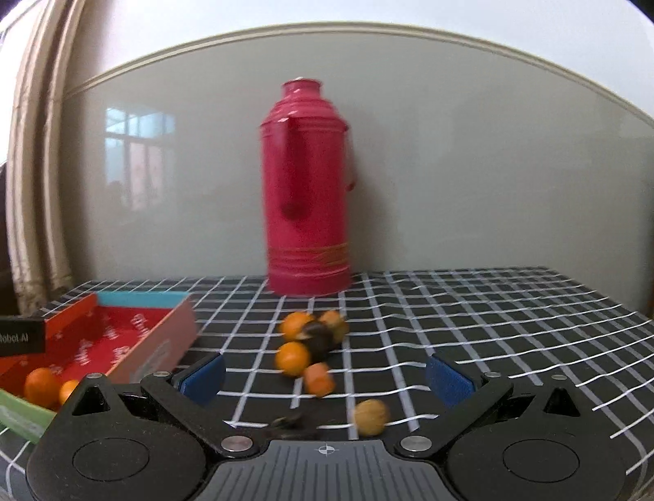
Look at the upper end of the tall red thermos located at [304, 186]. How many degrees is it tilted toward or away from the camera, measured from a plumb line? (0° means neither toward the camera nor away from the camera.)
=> 1 degree toward
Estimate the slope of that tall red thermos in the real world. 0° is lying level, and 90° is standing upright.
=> 89 degrees
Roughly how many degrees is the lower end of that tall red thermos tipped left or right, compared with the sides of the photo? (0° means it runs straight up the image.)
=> 2 degrees right
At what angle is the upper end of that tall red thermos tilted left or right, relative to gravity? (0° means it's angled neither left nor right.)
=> 0 degrees
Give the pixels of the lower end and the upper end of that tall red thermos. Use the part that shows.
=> [309, 296] and [301, 78]
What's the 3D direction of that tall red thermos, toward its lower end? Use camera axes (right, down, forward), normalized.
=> x=0.03, y=0.97, z=0.23
